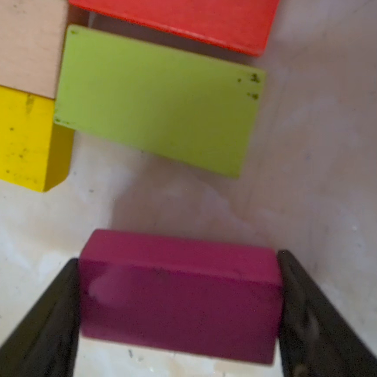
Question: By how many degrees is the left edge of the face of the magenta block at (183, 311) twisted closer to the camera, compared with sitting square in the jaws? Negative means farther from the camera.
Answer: -6

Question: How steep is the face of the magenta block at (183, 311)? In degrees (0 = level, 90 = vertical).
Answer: 7°

